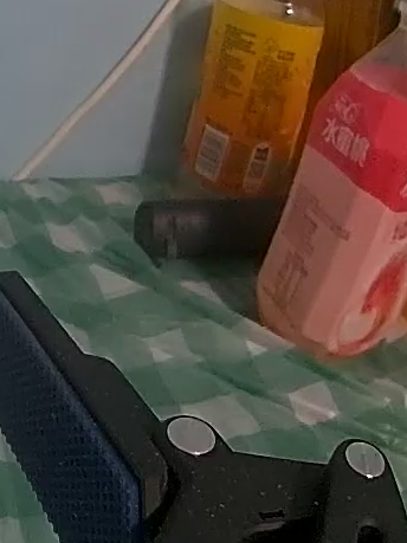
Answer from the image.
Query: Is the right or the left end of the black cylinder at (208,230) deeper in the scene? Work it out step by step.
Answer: Ends: left (132,230); right (283,227)
Axis, right to left (right, down, forward): x=-0.85, y=0.00, z=-0.53
Result: The right end.
